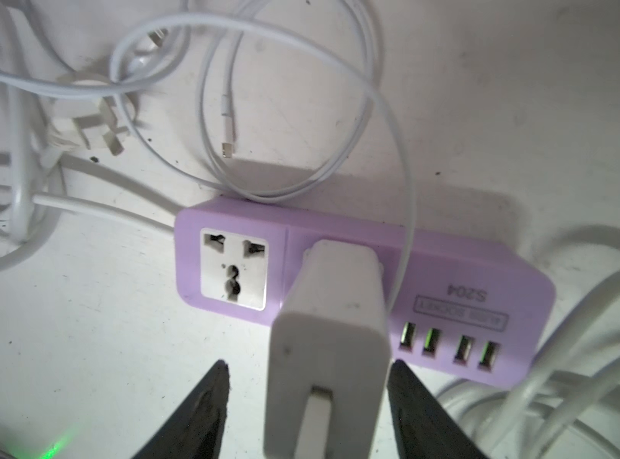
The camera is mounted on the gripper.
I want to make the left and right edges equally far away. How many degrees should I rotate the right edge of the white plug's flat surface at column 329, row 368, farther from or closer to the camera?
Turn it farther from the camera by 10°

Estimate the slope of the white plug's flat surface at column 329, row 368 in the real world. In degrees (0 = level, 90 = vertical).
2°

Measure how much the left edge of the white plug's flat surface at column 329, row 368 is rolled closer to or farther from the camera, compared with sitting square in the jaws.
Farther by 11°

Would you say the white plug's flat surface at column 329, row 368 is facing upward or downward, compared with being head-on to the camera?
Down

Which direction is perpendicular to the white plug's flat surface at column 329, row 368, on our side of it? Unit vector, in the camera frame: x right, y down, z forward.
x=-0.19, y=0.25, z=-0.95

